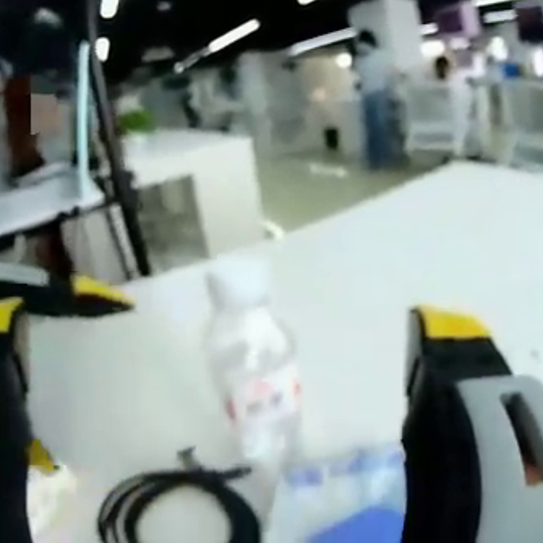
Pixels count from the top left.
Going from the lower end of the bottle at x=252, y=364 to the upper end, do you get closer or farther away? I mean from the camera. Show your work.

Ends: upper x=230, y=260; lower x=275, y=465
Axis, lower to upper (right, down, forward): x=-0.18, y=-0.92, z=-0.35
Result: Closer

